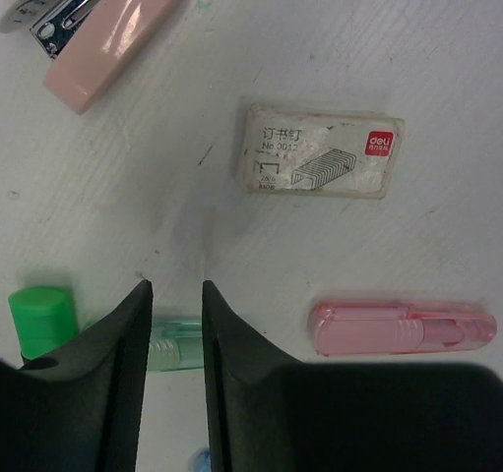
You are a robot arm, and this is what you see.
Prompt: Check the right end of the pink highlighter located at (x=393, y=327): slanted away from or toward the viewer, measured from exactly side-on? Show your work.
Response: Ends: right (x=497, y=328); left (x=307, y=326)
Axis, left to right (right, down, forward): x=0.99, y=0.02, z=0.16
Result: Away from the viewer.

